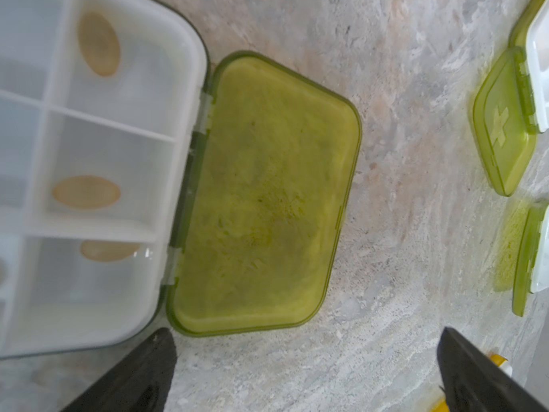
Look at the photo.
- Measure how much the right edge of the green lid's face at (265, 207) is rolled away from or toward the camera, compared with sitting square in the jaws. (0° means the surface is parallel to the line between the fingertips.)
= away from the camera by 33 deg
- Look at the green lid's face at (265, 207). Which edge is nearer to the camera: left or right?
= the left edge
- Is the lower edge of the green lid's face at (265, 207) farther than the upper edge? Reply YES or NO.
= YES
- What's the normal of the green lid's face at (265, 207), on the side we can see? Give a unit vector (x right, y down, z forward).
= (0.45, 0.21, -0.87)
